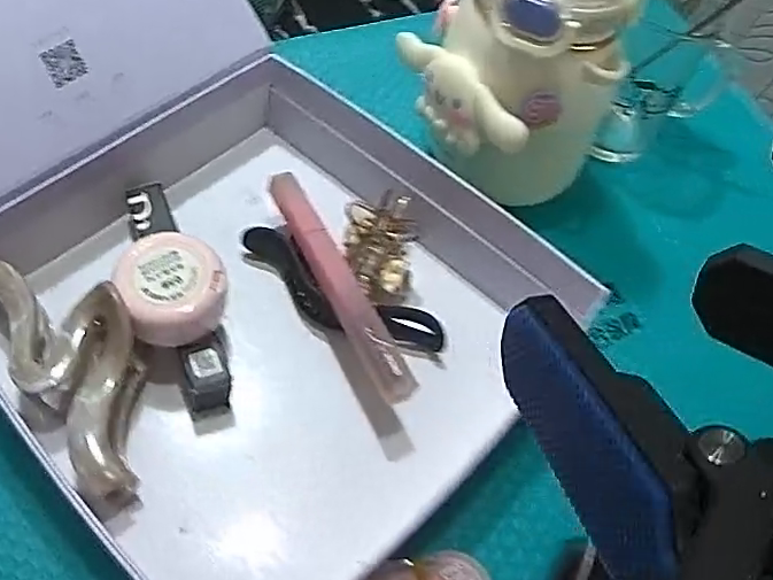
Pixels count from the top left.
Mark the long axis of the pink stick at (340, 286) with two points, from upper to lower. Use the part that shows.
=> (277, 174) and (402, 398)
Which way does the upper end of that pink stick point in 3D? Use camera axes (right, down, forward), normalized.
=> x=-0.47, y=-0.77, z=0.43
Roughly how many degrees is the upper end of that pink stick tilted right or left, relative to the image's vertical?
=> 29° left
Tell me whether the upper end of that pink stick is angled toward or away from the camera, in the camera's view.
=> away from the camera
